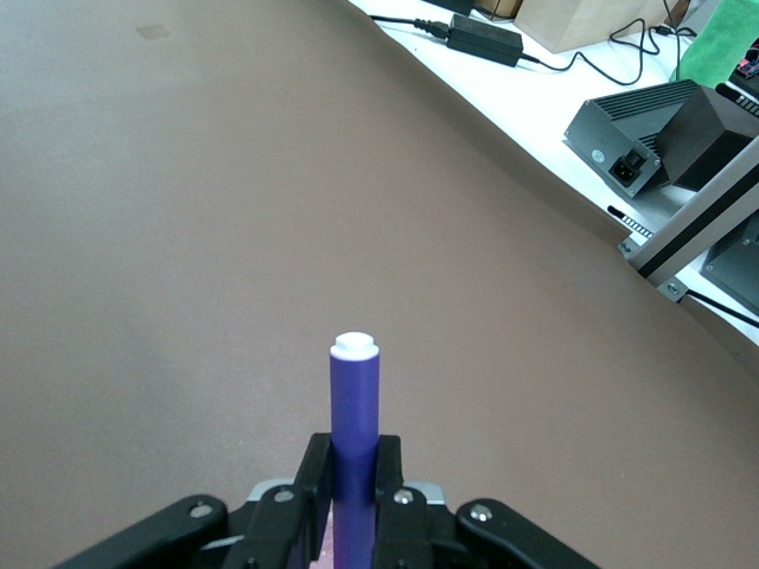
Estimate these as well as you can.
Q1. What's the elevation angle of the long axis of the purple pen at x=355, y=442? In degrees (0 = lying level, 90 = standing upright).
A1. 47°.

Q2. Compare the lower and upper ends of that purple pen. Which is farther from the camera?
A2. Lower.

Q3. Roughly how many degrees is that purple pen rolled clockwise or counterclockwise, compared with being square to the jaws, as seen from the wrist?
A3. 3° clockwise.

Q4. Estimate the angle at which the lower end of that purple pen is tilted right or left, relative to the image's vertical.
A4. 1° left.

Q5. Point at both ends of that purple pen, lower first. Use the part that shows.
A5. x=352, y=568 and x=357, y=332

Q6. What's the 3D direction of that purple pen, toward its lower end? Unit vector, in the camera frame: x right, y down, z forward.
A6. (-0.03, 0.98, 0.21)

